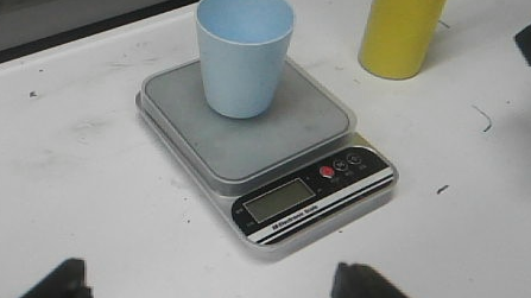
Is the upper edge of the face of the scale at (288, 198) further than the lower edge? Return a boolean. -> true
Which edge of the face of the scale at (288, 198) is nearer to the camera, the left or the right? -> left
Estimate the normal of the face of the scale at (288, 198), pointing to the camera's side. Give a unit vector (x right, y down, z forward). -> x=0.18, y=-0.63, z=-0.76
